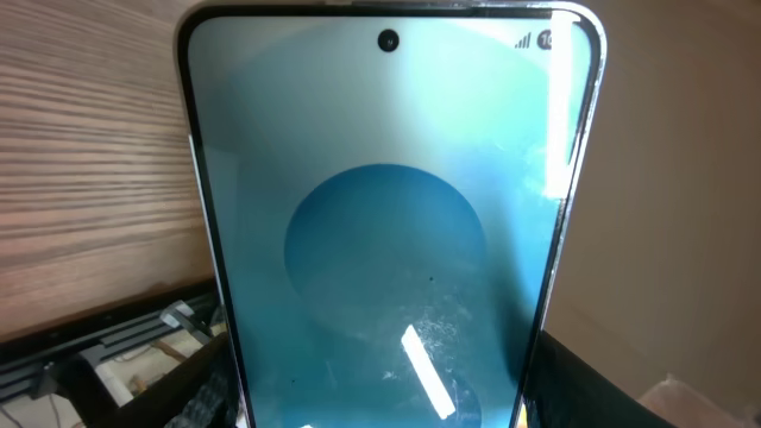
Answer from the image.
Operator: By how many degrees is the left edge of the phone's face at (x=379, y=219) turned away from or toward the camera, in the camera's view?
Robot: 1° toward the camera
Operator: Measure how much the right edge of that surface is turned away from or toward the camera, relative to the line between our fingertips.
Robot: 1° away from the camera
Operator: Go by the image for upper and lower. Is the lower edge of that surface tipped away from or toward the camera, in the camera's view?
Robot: away from the camera
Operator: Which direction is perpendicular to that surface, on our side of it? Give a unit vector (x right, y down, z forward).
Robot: [0.01, 0.36, -0.93]
